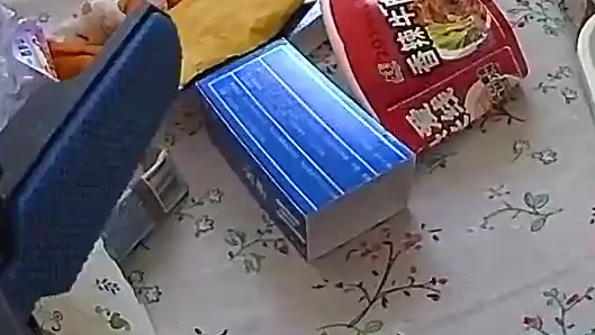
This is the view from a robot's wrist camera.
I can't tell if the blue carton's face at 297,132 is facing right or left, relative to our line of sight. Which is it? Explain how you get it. Normal (right, down, forward): (-0.23, -0.58, -0.78)
Result: left
